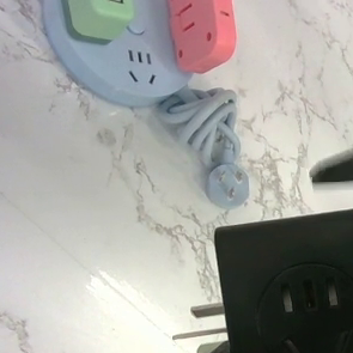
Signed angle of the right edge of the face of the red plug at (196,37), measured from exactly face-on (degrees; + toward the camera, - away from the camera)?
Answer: 57
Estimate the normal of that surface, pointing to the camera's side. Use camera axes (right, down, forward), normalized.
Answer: x=-0.86, y=0.05, z=-0.50
